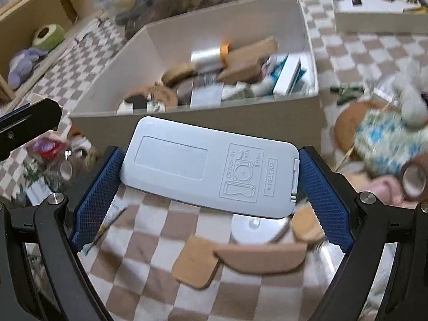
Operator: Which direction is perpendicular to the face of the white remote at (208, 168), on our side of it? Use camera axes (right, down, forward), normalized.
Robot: x=0.01, y=-0.28, z=-0.96
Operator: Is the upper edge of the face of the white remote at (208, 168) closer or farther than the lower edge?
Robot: Farther
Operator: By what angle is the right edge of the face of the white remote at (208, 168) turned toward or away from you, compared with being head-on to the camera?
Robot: 1° toward
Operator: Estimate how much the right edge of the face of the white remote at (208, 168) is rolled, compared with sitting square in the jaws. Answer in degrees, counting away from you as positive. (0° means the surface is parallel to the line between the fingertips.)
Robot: 0
